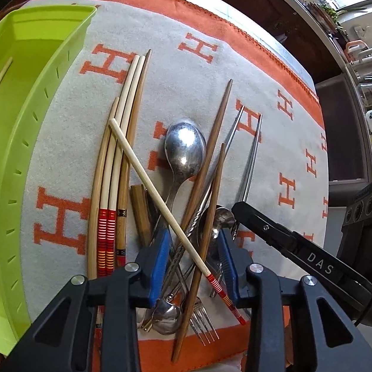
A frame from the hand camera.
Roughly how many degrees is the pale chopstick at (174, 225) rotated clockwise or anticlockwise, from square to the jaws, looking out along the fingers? 32 degrees anticlockwise
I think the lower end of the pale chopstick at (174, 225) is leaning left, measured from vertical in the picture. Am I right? nope
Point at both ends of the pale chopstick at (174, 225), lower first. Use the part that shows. (245, 323) and (111, 119)
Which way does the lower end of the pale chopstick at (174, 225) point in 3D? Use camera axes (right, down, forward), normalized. (0.52, 0.85, 0.07)
